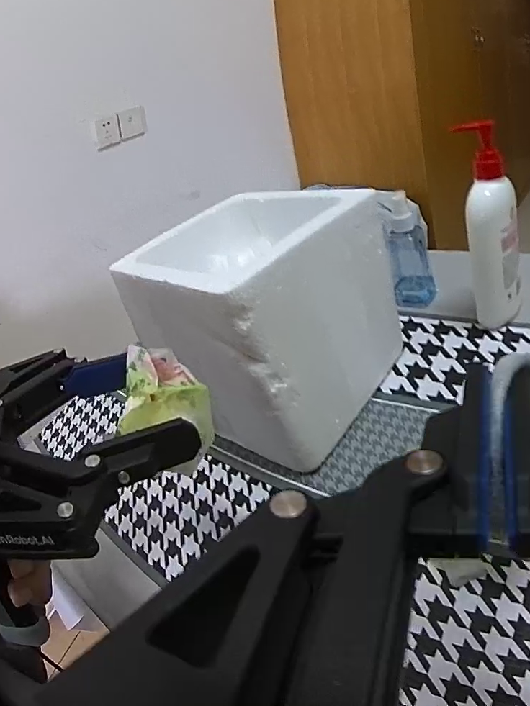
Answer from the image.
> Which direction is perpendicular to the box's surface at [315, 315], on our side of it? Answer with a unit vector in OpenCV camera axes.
[0.69, 0.17, -0.70]
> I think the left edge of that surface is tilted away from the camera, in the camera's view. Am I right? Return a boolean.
false
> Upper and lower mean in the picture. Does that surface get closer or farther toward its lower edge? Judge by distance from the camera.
farther
